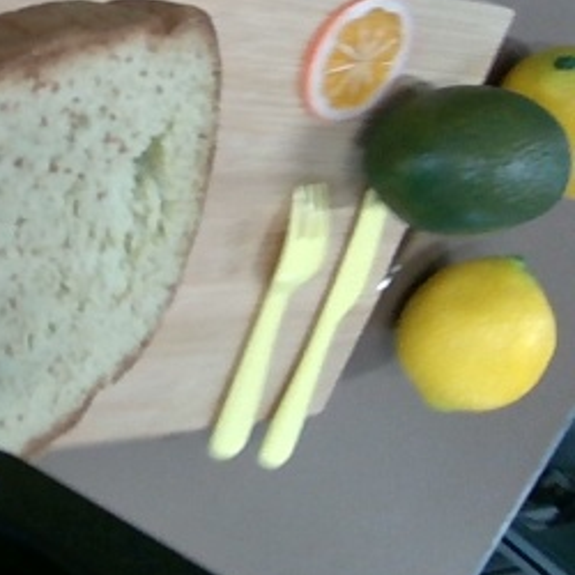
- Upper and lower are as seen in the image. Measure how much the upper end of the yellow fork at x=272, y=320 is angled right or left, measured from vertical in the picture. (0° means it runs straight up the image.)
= 22 degrees right
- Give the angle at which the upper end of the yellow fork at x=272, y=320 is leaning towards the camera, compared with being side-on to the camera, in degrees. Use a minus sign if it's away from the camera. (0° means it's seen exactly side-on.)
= 32
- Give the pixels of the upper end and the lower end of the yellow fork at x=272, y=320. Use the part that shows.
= x=326, y=186 and x=217, y=458
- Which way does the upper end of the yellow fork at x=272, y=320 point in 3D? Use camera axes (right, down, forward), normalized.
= [0.33, -0.81, -0.48]
